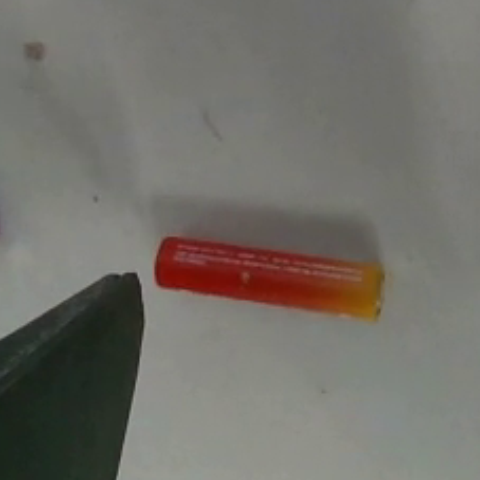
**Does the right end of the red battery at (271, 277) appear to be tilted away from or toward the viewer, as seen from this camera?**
Toward

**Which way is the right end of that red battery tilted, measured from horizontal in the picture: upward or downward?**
Down

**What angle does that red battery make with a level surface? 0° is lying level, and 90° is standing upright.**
2 degrees

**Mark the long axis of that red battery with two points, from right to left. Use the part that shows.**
(382, 296) and (157, 258)

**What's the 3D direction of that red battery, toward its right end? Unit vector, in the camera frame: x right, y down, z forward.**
(0.94, 0.16, -0.30)

